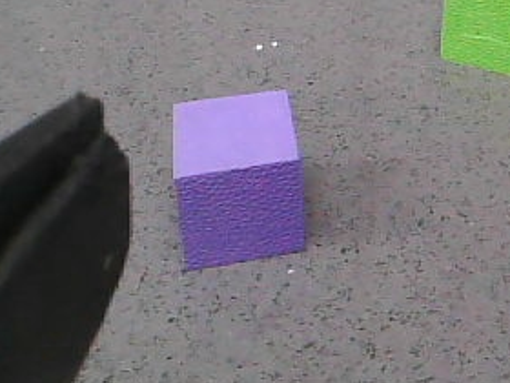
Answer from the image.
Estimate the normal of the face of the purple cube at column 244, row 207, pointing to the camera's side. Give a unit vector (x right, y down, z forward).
(0.10, 0.64, -0.76)

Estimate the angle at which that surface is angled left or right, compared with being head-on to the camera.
right by 7 degrees

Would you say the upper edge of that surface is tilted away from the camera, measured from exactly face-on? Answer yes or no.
no

